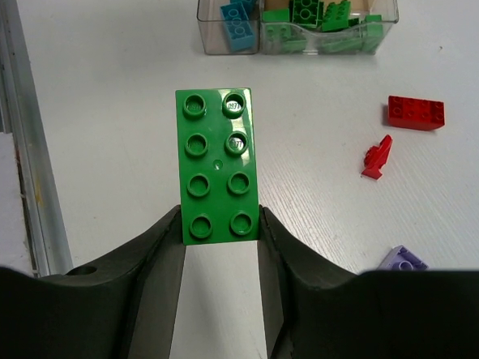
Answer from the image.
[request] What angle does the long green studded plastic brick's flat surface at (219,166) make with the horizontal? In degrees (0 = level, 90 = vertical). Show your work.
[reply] Normal (right, down, forward): (0.09, -0.09, -0.99)
Up: (-0.04, -0.34, -0.94)
Result: 17°
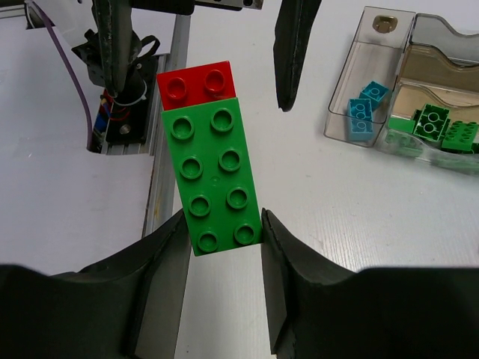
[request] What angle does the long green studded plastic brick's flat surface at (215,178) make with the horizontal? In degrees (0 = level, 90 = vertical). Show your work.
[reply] Normal (right, down, forward): (0.09, 0.15, -0.98)
Up: (-0.13, -0.45, -0.88)
Result: 38°
